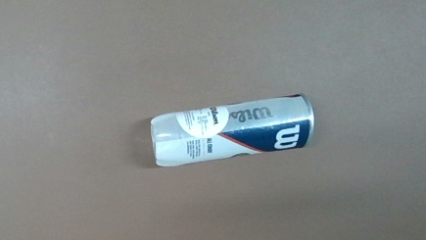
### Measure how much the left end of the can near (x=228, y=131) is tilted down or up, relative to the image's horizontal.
Down by 10°.

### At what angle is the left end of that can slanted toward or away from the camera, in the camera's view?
Toward the camera by 15°.

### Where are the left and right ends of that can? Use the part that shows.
(x=152, y=144) and (x=314, y=117)

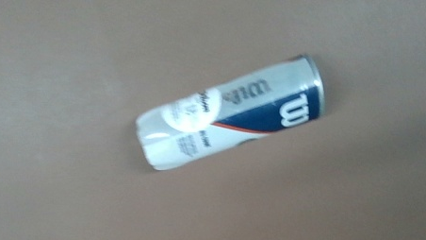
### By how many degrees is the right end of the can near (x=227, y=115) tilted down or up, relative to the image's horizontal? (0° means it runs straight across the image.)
Up by 21°.

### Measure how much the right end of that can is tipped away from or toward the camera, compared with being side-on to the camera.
Away from the camera by 4°.

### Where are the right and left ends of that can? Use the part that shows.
(x=321, y=79) and (x=142, y=148)

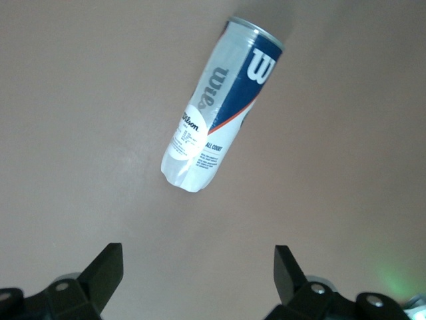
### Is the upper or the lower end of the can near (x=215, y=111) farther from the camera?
The lower end.

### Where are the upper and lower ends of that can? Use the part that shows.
(x=260, y=27) and (x=175, y=186)

